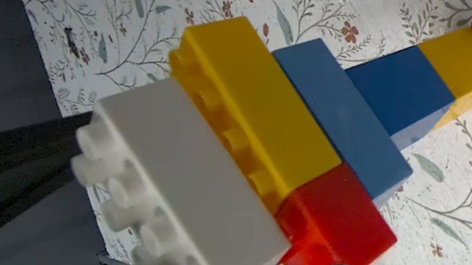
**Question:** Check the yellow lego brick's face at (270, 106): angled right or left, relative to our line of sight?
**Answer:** Right.

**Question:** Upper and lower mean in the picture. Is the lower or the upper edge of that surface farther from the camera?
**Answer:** Upper.

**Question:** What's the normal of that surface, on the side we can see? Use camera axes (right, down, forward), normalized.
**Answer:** (0.22, -0.43, -0.88)

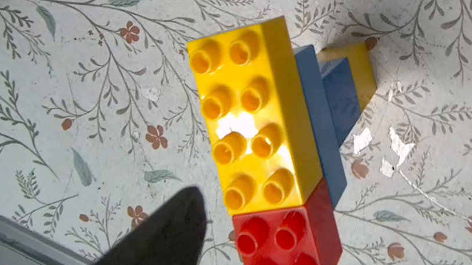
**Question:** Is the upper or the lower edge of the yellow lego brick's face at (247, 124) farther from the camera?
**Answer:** Lower.

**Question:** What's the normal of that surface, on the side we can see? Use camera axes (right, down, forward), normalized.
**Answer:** (-0.49, 0.35, -0.80)

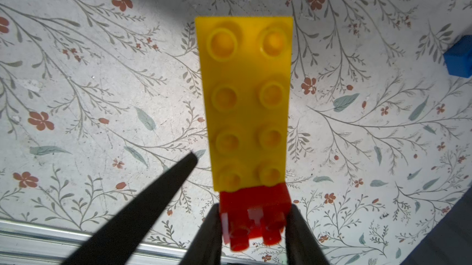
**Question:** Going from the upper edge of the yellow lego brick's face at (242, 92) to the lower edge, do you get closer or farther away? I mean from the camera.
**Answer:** Farther away.

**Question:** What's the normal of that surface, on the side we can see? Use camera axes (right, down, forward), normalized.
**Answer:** (0.18, 0.43, -0.88)

